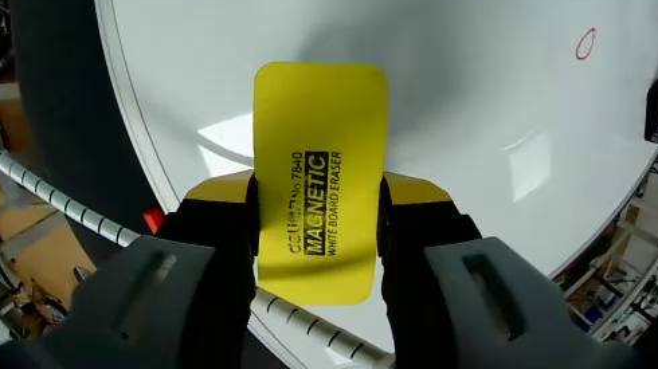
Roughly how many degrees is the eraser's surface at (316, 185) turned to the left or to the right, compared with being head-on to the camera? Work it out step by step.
Normal (right, down, forward): [0.06, 0.32, -0.95]
Result: 1 degree to the right
